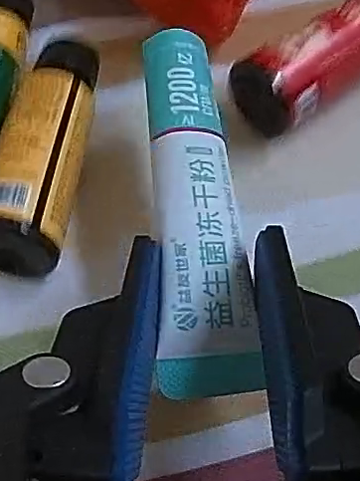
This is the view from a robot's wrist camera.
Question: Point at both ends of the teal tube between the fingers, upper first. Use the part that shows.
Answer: column 177, row 28 and column 215, row 397

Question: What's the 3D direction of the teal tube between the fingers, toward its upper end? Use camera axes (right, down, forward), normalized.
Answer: (-0.07, -0.88, 0.47)

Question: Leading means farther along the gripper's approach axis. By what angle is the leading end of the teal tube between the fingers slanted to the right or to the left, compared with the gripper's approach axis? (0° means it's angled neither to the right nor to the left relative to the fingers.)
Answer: To the left by 7 degrees.

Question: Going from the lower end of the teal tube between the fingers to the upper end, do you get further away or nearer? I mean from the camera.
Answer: Further away.

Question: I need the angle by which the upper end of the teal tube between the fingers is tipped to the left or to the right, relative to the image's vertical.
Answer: To the left by 6 degrees.

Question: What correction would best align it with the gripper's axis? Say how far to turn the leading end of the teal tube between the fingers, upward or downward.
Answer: Turn it downward by 34 degrees.

